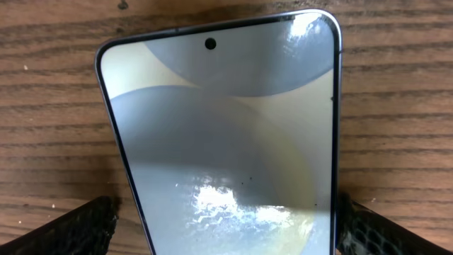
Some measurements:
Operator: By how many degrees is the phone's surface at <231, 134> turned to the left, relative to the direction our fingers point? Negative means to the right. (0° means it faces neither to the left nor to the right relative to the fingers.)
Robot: 2
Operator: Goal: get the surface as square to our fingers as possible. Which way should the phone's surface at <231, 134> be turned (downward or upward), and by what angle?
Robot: Turn it 7° down.
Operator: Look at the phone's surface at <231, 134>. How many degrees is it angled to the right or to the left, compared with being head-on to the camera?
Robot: 1° left.
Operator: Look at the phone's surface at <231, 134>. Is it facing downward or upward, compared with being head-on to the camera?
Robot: Down.
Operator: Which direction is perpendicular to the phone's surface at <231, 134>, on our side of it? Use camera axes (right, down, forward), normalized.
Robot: [-0.03, 0.33, -0.94]
